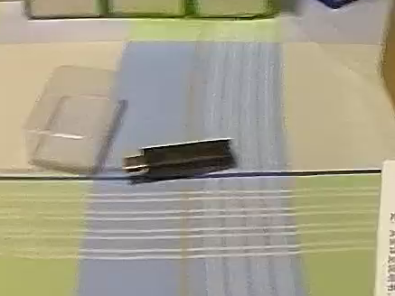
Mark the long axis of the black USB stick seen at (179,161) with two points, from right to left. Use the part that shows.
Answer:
(235,154) and (123,169)
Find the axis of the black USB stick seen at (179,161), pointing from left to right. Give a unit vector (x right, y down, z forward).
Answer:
[0.98, -0.12, 0.14]
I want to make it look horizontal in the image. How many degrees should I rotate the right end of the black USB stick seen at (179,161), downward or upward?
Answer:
turn it 8 degrees down
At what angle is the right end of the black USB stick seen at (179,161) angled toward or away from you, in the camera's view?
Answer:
6 degrees away
